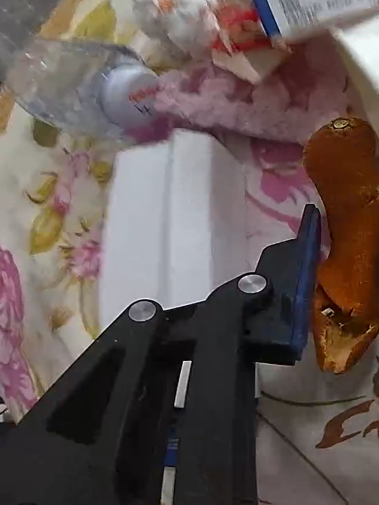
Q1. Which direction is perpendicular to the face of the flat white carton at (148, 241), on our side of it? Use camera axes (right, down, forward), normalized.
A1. (-0.67, -0.14, -0.73)

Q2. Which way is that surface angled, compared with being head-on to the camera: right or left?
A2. left

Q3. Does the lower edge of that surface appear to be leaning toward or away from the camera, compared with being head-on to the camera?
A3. toward

